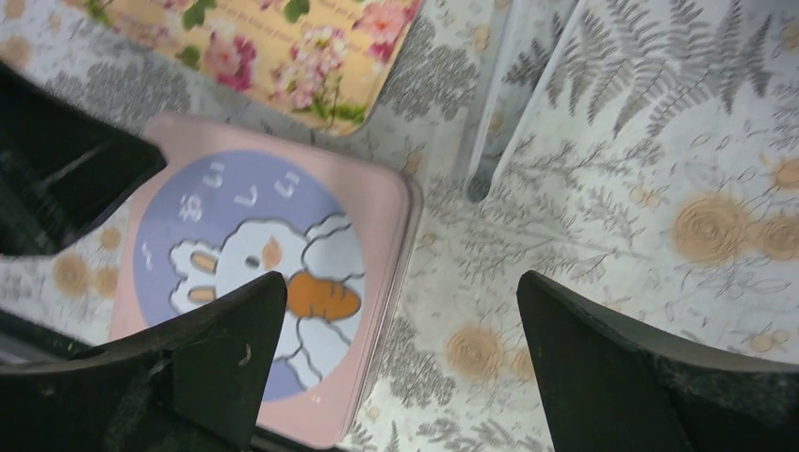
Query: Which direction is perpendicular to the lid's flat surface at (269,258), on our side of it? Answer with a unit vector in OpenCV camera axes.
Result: (-0.21, 0.04, -0.98)
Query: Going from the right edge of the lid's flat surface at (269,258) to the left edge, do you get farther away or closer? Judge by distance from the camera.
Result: Farther away
